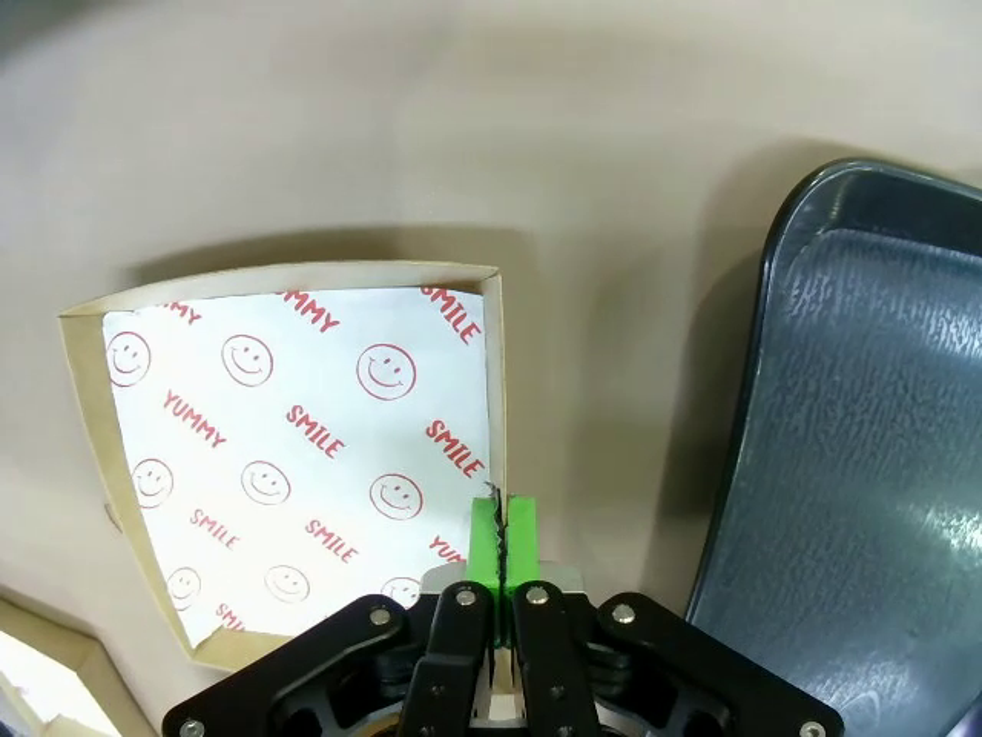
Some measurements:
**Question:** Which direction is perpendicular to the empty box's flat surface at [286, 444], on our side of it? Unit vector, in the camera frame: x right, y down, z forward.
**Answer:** x=-0.04, y=0.32, z=-0.94

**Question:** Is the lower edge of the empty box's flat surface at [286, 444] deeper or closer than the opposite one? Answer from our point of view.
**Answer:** deeper

